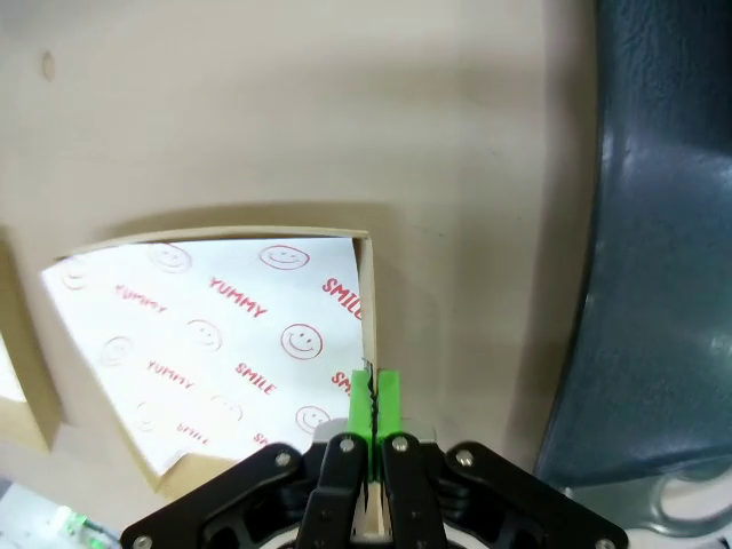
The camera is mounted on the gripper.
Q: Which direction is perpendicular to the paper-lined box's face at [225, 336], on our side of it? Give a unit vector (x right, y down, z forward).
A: (-0.12, 0.44, -0.89)
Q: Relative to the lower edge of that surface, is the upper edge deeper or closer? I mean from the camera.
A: closer
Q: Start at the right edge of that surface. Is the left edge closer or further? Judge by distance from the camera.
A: further
